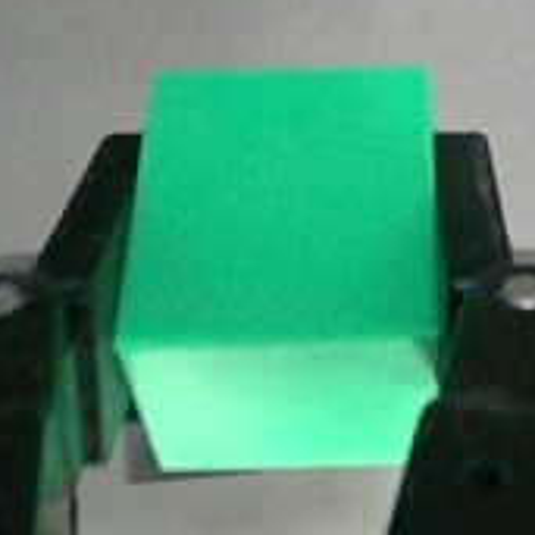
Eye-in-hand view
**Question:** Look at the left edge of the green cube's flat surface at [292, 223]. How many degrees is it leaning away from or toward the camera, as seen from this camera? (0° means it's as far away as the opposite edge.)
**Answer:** 3 deg away

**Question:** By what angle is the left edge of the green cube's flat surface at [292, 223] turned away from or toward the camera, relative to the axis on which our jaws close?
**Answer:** 1 deg toward

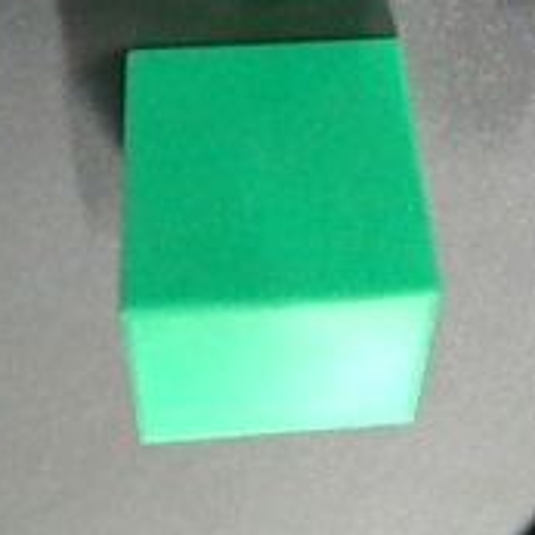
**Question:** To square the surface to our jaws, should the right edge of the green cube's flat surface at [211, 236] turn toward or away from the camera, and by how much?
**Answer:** Turn it 3 deg toward the camera

